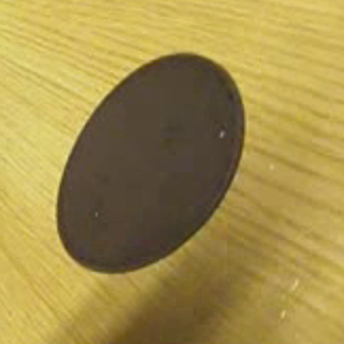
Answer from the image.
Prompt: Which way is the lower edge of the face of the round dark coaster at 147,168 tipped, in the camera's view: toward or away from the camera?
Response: toward

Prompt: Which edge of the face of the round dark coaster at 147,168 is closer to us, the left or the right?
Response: right

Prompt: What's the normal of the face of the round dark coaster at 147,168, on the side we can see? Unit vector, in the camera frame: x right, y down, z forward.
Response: (-0.58, -0.34, -0.74)

